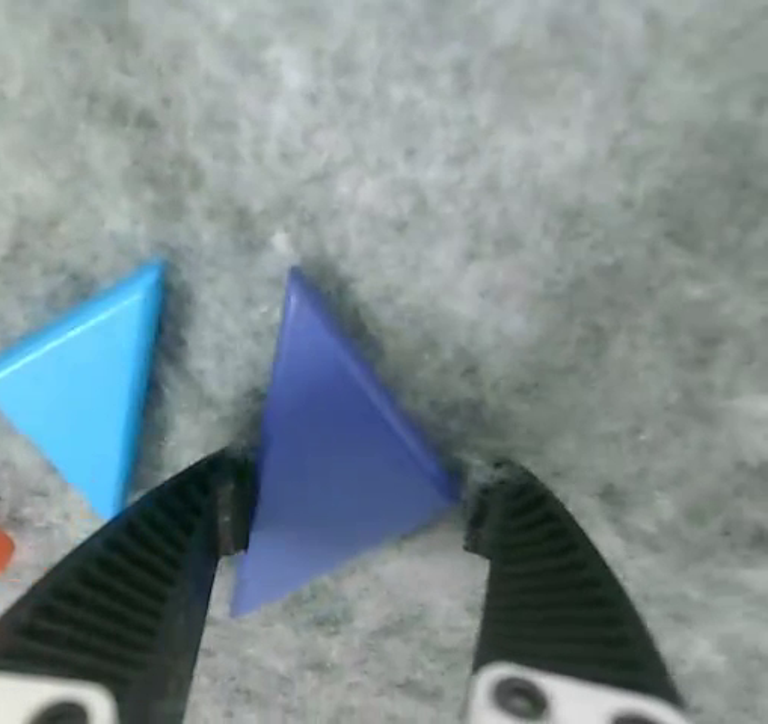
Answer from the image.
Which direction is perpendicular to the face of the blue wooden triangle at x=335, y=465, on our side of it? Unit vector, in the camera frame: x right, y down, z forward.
x=0.09, y=0.45, z=-0.89
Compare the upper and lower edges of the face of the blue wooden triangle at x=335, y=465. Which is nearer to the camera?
upper
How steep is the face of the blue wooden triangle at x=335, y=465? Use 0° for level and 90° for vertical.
2°
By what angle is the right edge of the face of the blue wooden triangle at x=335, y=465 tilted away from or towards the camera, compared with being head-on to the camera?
away by 2°
